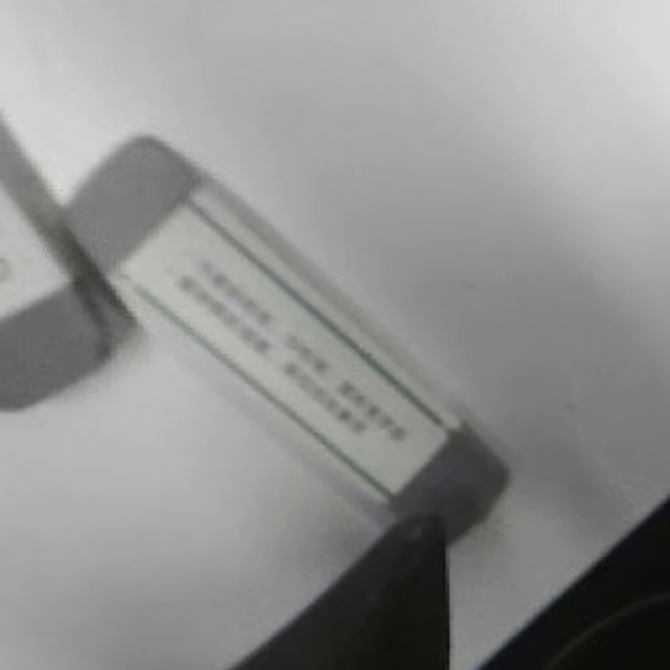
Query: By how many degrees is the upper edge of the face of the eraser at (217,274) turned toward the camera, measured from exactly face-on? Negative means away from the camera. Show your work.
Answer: Normal (right, down, forward): (0.03, 0.13, -0.99)
Result: 4
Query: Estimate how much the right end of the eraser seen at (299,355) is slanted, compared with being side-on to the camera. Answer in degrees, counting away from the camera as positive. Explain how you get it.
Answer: Ends: right (480,518); left (94,172)
Axis, left to right (right, down, forward): (0.72, 0.69, 0.07)
Result: 4
